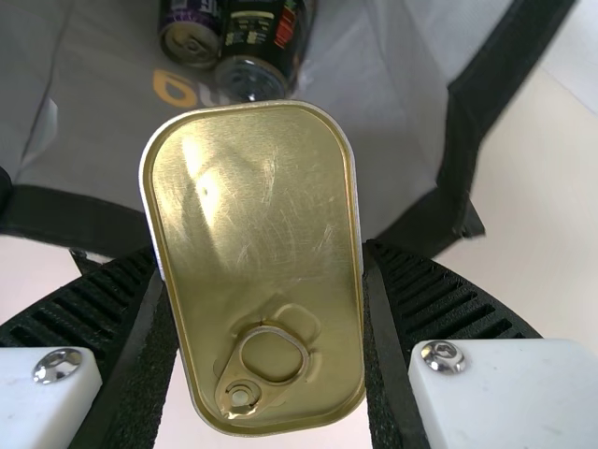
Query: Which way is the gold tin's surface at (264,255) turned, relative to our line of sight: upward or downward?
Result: downward
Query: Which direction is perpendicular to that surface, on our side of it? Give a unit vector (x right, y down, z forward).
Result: x=0.08, y=0.13, z=-0.99
